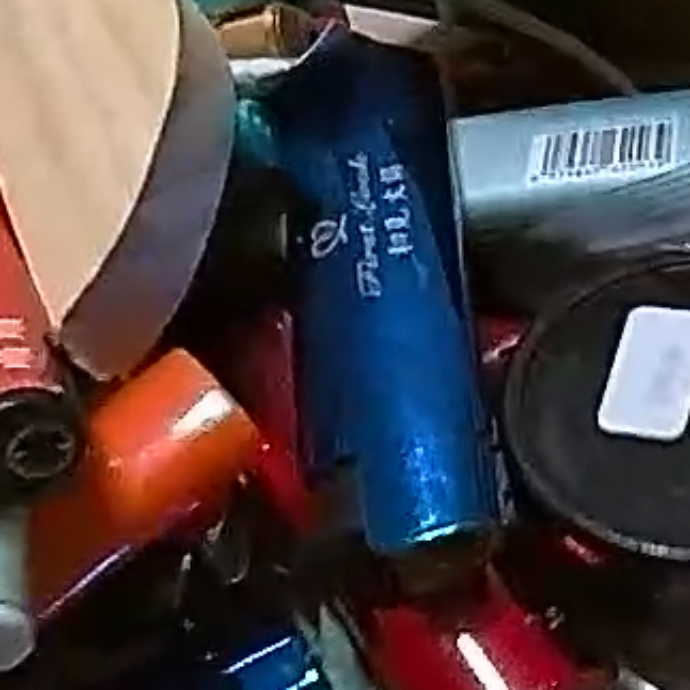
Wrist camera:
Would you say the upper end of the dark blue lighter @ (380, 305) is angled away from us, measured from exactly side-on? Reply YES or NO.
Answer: YES
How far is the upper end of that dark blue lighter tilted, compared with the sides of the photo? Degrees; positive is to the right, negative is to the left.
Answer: -7
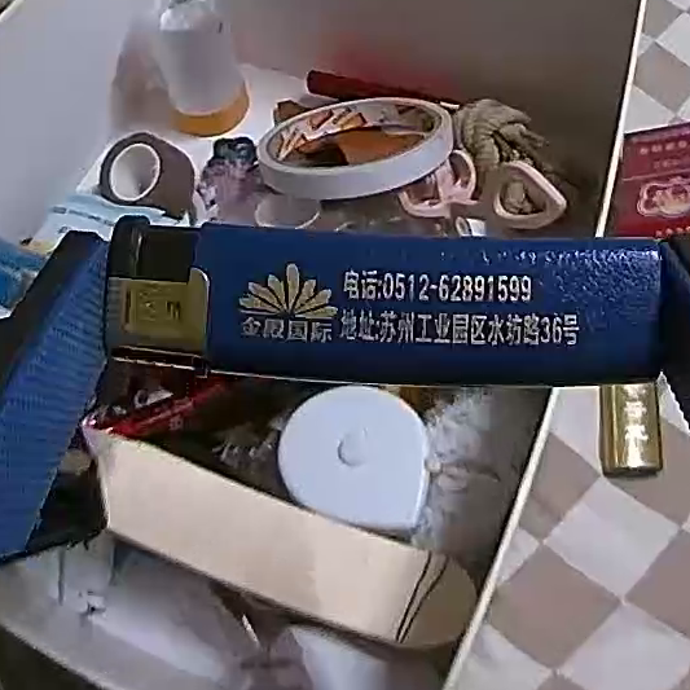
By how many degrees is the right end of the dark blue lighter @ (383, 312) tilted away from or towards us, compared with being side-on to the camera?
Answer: Towards by 1°.
